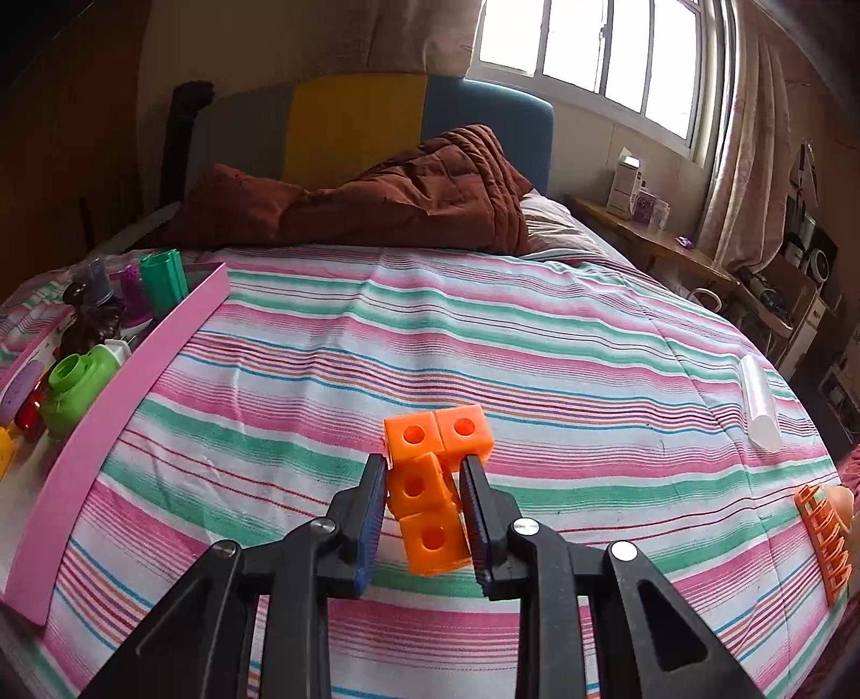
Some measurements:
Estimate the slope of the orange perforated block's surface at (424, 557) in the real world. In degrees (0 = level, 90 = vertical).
23°.
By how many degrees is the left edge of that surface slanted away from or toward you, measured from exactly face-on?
0°.
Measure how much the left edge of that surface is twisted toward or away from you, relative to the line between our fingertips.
0°.
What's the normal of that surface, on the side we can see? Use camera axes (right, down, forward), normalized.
x=0.02, y=-0.52, z=-0.85
